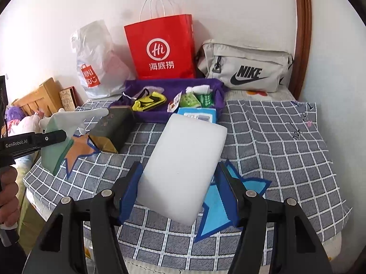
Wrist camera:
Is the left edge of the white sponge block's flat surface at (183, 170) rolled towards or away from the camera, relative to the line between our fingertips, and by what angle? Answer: Away by 7 degrees
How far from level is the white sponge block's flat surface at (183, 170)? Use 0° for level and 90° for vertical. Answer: 22 degrees
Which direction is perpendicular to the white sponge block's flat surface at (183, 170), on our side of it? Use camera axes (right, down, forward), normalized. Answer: (-0.09, -0.36, -0.93)
